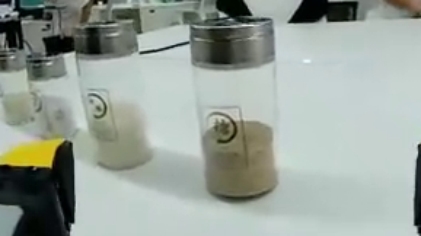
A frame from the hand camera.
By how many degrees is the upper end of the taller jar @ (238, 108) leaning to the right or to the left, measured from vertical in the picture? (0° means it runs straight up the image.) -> Left by 3°
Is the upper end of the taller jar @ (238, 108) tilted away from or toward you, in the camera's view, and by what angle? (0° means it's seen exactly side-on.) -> Toward by 22°
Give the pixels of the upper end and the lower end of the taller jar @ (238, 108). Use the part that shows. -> (233, 18) and (242, 197)
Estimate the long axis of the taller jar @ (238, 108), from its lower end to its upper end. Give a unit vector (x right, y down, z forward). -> x=-0.06, y=-0.93, z=-0.37
